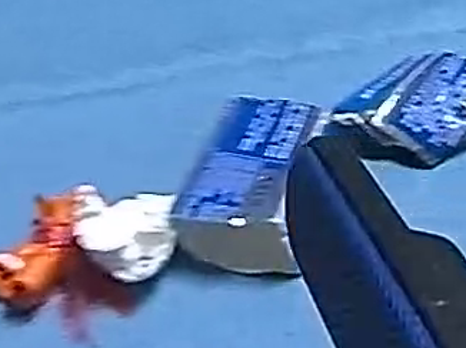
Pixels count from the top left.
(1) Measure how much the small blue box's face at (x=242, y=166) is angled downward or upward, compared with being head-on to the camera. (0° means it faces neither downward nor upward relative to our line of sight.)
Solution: upward by 44°
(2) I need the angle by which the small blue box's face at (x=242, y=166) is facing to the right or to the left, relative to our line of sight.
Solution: to the left by 8°
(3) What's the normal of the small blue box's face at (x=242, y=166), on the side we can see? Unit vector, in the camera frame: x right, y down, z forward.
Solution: (-0.10, -0.68, -0.72)
